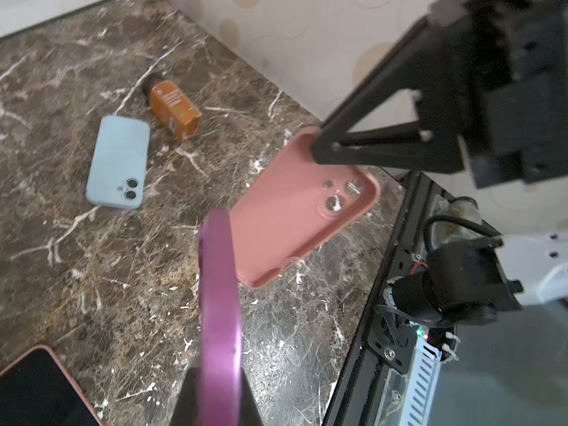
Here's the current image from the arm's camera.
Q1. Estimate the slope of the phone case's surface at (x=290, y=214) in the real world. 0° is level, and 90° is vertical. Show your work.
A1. Normal (right, down, forward): (-0.08, 0.50, -0.86)
Up: (0.46, -0.47, -0.75)
Result: 68 degrees.

